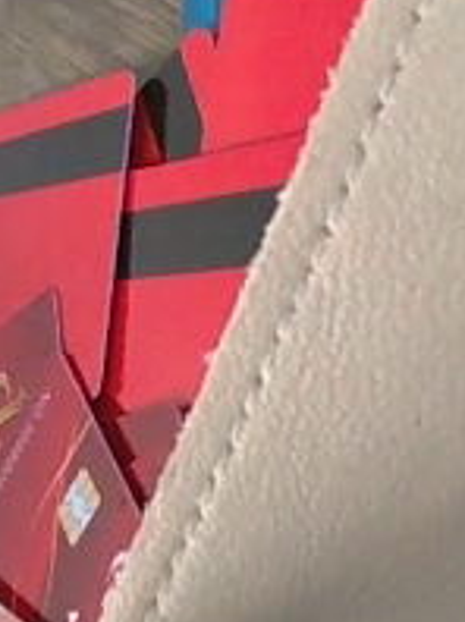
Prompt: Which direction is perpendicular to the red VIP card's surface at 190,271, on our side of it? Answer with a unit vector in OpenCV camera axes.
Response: (-0.74, -0.19, -0.64)

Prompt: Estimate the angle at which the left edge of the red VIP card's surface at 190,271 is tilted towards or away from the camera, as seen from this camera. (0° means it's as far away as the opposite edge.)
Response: away by 51°

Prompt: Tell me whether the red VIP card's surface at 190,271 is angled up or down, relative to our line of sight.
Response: up

